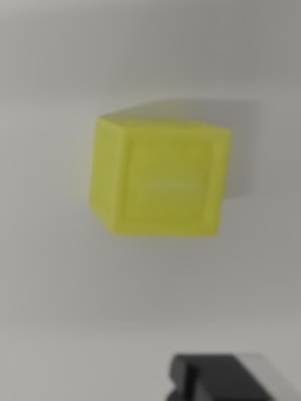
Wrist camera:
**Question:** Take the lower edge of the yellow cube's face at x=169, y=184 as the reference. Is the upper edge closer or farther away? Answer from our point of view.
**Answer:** Closer.

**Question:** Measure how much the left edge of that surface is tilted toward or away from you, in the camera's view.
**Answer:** 20 deg toward.

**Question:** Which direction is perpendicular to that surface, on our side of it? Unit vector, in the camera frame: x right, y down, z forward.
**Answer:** [0.30, 0.23, -0.93]

